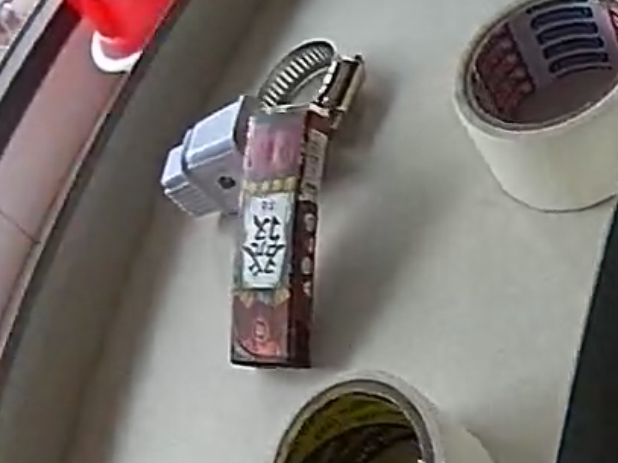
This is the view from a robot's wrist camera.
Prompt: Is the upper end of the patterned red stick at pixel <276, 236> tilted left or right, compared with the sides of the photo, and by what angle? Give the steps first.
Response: Ends: upper <292, 105>; lower <270, 367>
Result: 5 degrees right

